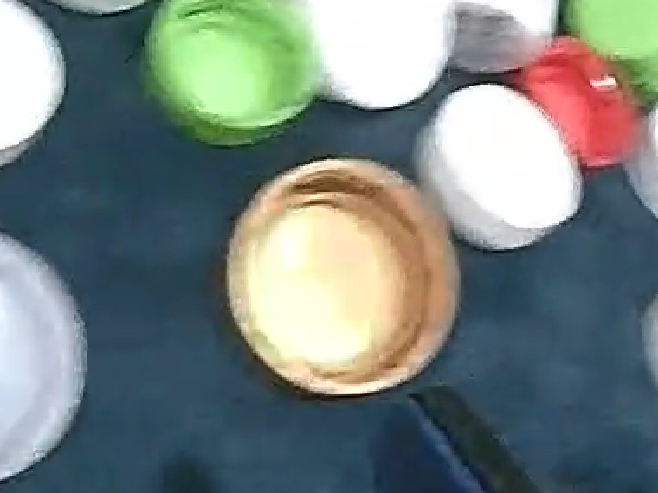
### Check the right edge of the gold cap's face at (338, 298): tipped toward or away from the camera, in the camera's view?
Away from the camera.

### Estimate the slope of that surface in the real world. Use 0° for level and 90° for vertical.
7°.

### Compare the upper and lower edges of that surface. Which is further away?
The upper edge.

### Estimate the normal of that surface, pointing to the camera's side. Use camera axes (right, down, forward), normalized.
x=0.40, y=-0.25, z=-0.88

